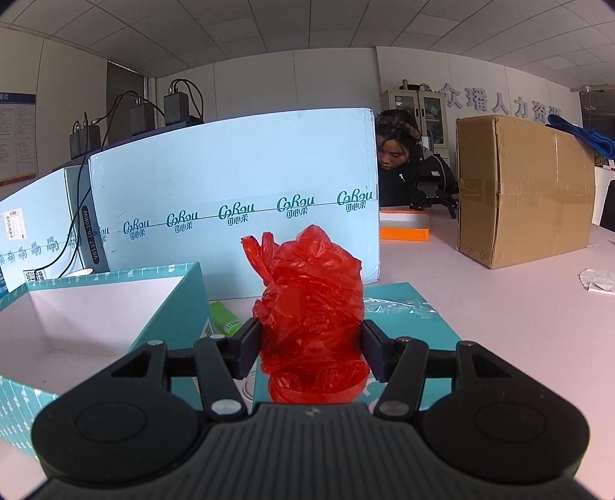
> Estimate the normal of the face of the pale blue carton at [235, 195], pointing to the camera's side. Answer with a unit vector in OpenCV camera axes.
(0.06, 0.29, -0.96)
